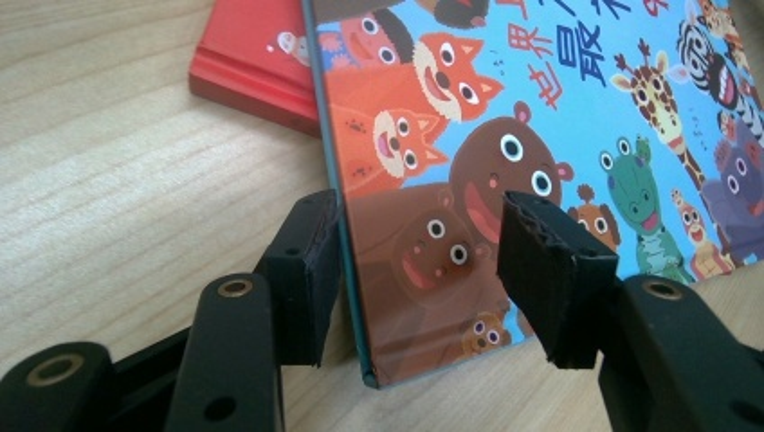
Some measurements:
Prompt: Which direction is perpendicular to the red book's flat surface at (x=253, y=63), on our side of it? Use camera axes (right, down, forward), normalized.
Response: x=0.41, y=-0.16, z=-0.90

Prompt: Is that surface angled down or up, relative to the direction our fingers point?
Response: up

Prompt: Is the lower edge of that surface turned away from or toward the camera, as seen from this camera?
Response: toward

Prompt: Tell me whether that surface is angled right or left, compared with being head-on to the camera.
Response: right

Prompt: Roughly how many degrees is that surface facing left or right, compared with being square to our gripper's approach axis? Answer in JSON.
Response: {"direction": "right", "degrees": 27}

